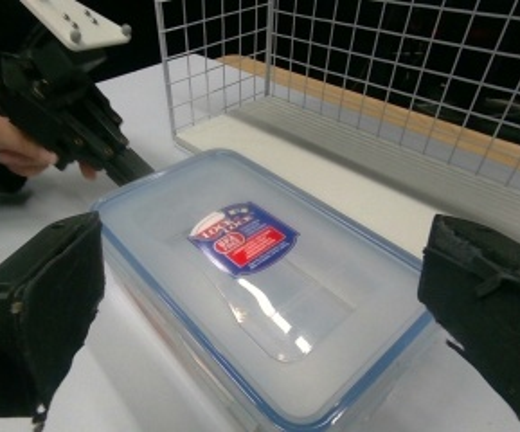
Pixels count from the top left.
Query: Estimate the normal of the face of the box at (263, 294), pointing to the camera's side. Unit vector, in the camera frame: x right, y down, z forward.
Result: x=0.06, y=-0.75, z=-0.66
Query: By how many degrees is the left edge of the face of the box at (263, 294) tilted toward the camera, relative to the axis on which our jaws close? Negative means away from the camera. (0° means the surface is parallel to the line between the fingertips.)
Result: -1
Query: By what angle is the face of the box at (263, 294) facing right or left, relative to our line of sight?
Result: 5 deg right
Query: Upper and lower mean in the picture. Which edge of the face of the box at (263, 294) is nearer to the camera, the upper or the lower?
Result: lower
